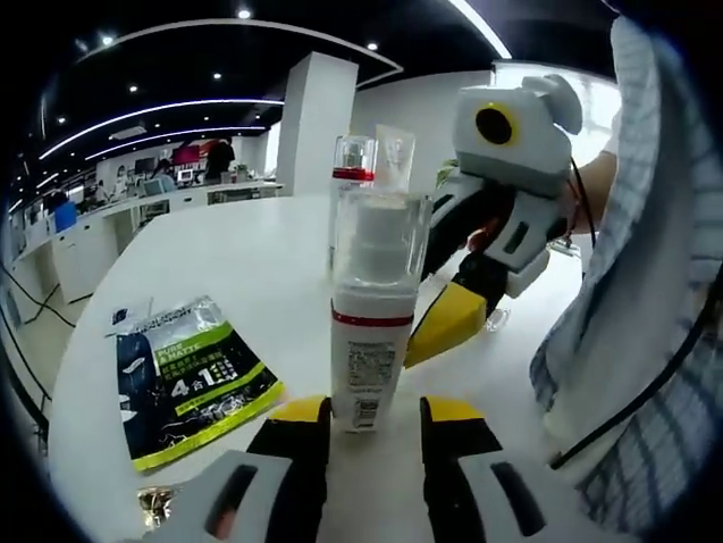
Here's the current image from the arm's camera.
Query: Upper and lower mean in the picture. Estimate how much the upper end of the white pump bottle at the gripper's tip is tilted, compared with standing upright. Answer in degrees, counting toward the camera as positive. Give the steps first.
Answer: Ends: upper (x=382, y=185); lower (x=361, y=432)
Axis, lower to upper (right, down, forward): [0.06, -0.96, -0.28]
Up: [0.10, -0.91, -0.39]
Result: -7
